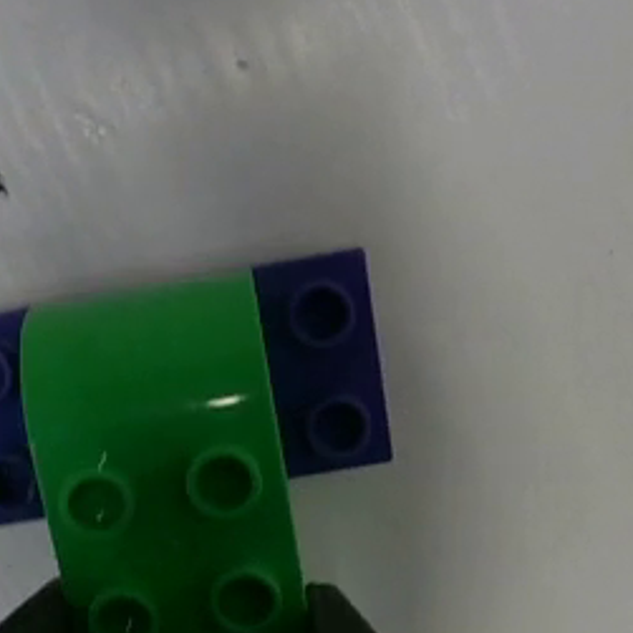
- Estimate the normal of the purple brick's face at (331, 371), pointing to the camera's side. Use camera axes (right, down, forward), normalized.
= (0.10, 0.11, -0.99)
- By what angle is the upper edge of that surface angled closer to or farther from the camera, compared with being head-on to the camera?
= 9 deg closer to the camera.
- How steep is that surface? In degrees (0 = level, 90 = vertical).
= 3 deg.
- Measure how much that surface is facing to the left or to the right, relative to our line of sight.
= 7 deg to the right.
